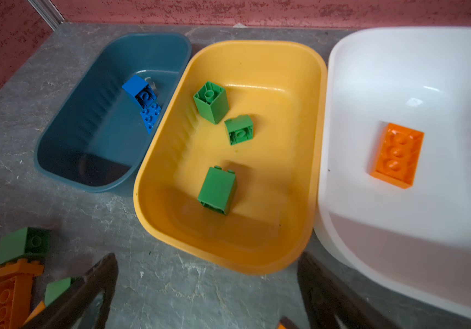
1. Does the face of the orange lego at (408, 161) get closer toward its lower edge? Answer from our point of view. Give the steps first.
Normal (right, down, forward): x=-0.13, y=-0.39, z=-0.91
Result: yes
